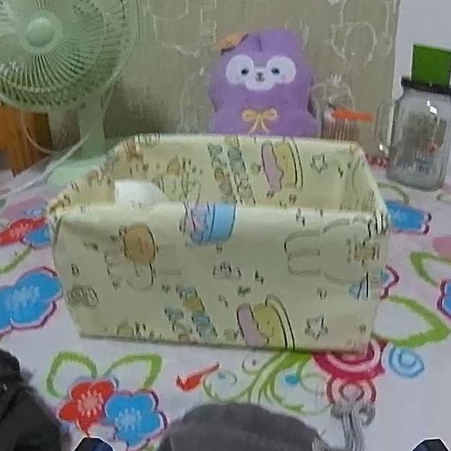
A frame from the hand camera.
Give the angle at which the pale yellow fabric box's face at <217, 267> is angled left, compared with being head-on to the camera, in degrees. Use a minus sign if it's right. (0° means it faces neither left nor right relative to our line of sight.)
9
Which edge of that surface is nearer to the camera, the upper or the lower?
the upper edge
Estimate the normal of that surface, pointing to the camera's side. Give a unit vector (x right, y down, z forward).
[-0.12, 0.47, -0.88]
